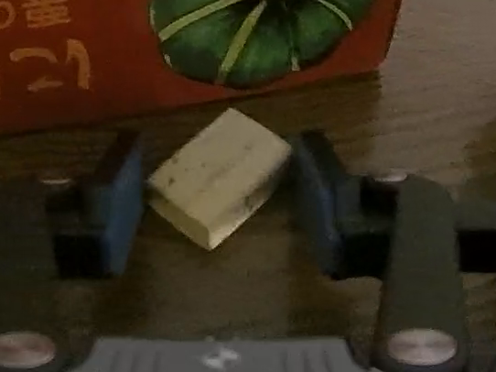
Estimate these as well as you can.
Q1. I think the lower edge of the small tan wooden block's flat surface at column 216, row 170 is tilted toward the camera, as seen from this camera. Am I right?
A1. yes

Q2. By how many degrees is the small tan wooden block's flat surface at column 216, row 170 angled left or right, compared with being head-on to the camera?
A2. 2° left

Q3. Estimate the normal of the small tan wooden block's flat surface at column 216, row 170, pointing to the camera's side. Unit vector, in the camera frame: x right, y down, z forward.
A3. x=0.00, y=-0.54, z=-0.84

